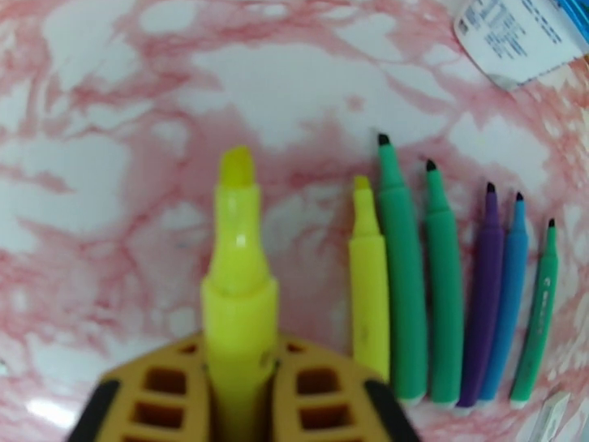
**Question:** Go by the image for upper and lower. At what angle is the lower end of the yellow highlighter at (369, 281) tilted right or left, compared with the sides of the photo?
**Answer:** Right by 3 deg.

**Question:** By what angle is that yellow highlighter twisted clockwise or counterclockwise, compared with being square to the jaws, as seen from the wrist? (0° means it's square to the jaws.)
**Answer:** Counterclockwise by 3 deg.

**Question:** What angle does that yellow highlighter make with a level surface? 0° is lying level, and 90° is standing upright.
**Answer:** 4 deg.

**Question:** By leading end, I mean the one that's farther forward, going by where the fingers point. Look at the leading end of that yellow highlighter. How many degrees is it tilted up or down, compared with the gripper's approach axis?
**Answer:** Up by 46 deg.

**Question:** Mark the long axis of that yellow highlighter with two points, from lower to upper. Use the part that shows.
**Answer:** (371, 384) and (358, 176)

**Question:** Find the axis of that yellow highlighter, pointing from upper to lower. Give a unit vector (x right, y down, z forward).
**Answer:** x=0.07, y=0.98, z=-0.18

